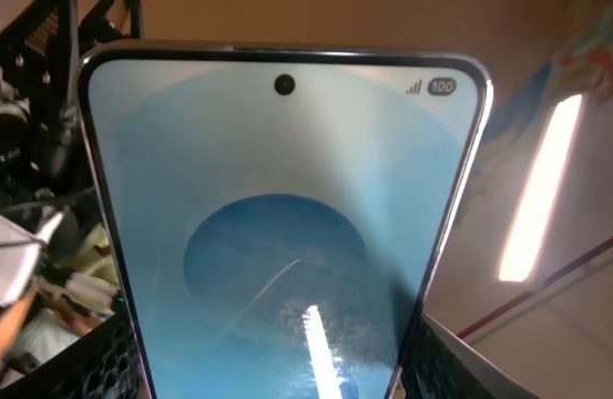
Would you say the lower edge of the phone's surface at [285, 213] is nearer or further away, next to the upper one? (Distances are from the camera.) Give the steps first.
Normal (right, down, forward): [0.10, 0.43, -0.90]
Result: Further away
